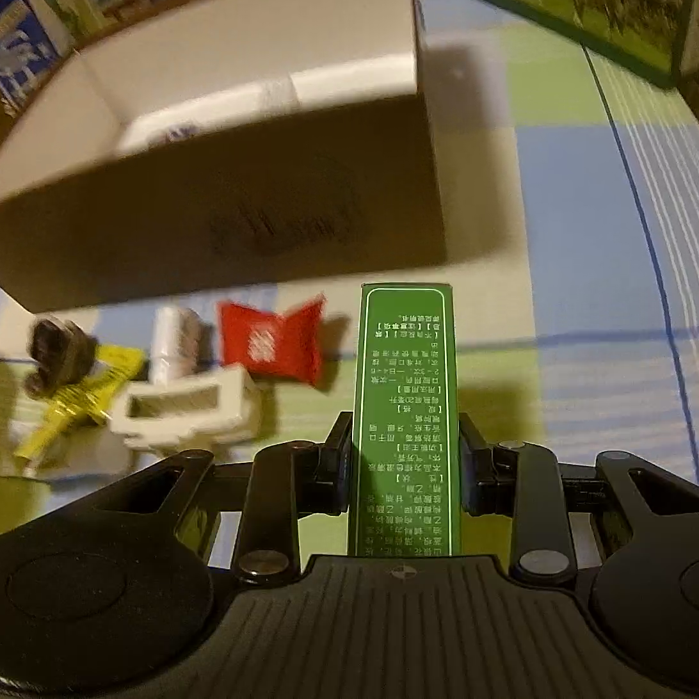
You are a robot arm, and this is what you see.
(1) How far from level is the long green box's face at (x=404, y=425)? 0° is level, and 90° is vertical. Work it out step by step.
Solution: Normal (right, down, forward): (-0.09, -0.37, -0.92)
Up: (-0.25, -0.44, -0.86)
Result: 10°
